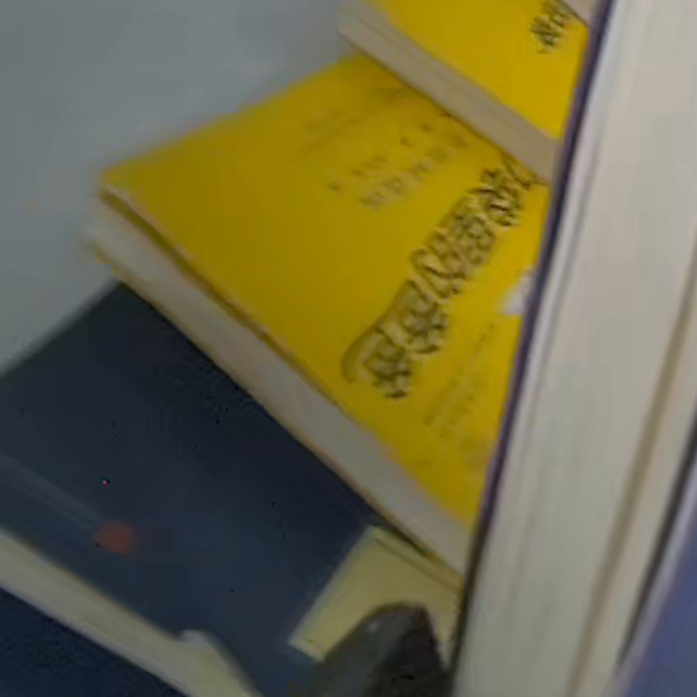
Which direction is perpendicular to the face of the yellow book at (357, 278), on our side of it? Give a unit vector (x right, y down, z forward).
x=0.33, y=-0.47, z=-0.82
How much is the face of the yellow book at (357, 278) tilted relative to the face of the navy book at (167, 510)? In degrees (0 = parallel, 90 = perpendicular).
2°
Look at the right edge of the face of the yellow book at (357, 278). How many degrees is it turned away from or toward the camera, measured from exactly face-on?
23° away from the camera
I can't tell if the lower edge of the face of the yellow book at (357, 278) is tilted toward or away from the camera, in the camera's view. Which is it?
toward the camera
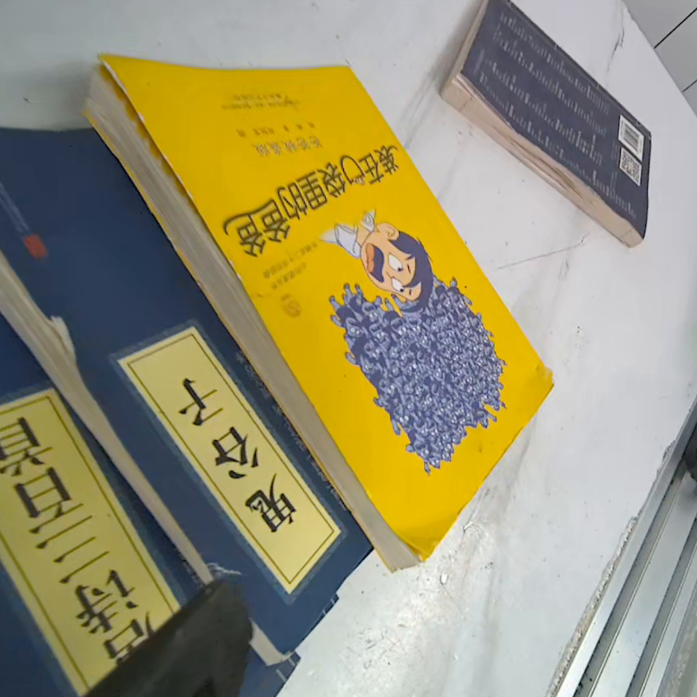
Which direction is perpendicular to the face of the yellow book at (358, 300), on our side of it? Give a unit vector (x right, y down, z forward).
x=0.54, y=-0.36, z=-0.76
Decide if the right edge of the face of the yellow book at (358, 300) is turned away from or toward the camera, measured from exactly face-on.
away from the camera
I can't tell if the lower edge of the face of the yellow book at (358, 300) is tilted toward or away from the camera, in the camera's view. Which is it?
toward the camera
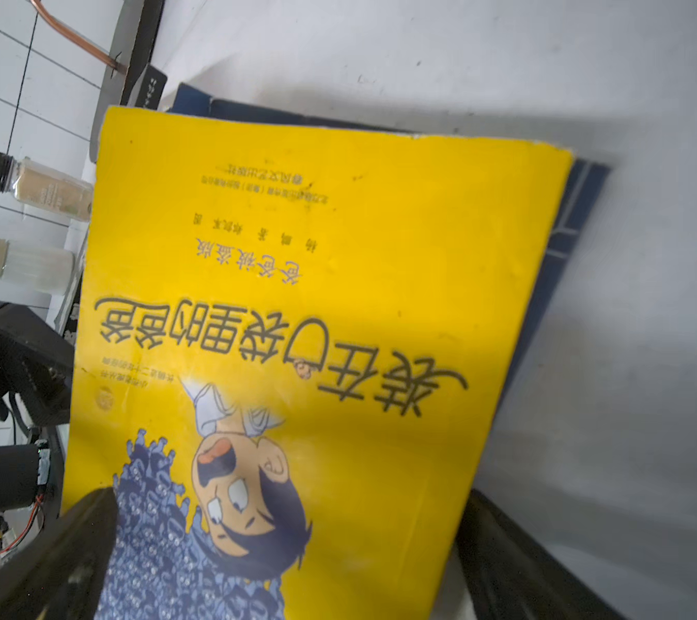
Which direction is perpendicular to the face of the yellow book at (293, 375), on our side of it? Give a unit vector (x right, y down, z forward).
x=-0.21, y=-0.02, z=-0.98
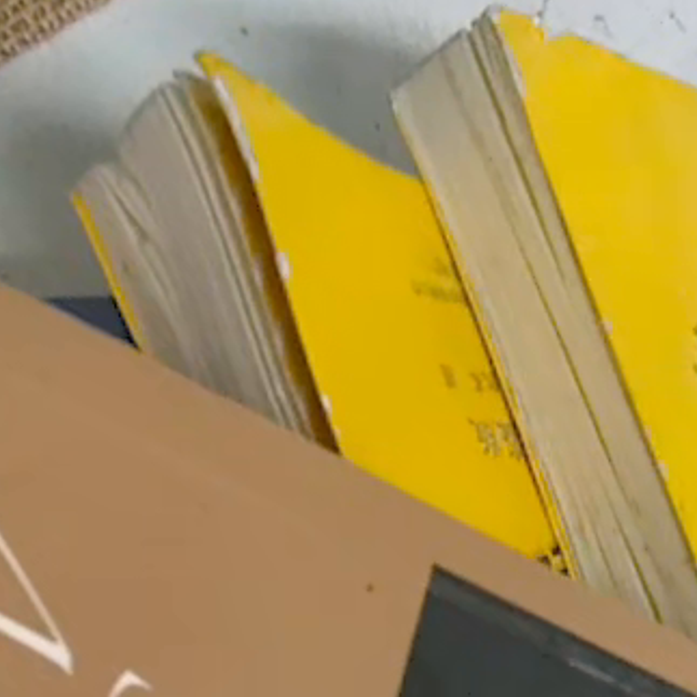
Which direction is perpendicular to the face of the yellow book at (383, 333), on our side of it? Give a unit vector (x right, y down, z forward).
x=0.78, y=-0.40, z=-0.47
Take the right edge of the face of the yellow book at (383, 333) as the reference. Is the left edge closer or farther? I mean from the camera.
closer
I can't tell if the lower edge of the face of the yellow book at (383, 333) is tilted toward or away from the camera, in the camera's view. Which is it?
toward the camera
